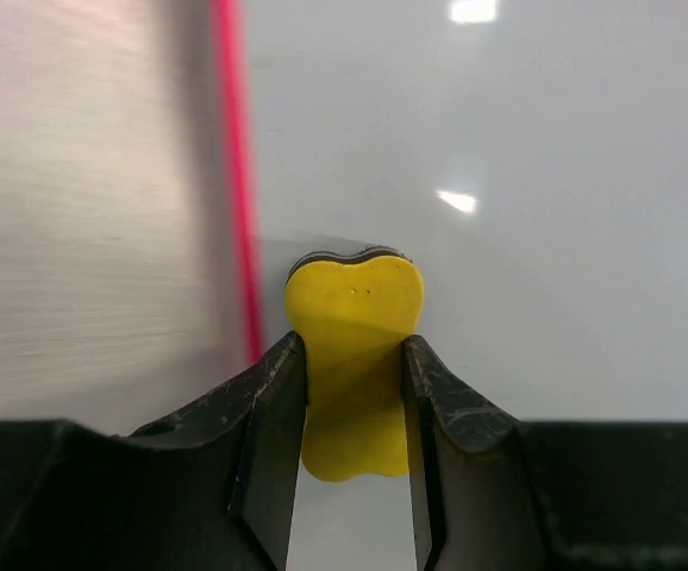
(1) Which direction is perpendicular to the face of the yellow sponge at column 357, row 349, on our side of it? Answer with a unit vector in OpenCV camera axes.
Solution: [0.05, 0.35, -0.93]
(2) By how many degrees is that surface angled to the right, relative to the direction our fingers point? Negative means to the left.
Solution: 8
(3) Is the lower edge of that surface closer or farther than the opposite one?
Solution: farther
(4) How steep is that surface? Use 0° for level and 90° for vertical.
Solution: 38°
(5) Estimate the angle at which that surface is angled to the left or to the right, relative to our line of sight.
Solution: 5° right
